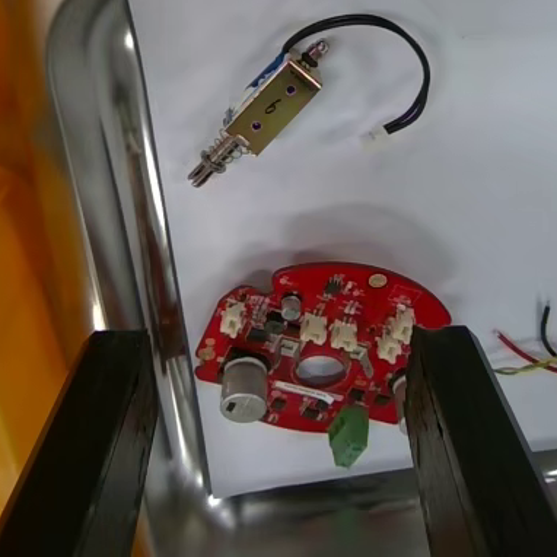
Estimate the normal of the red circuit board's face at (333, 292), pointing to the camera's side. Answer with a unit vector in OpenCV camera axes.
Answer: (-0.01, 0.73, -0.69)
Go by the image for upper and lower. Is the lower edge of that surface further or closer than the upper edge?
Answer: Further.
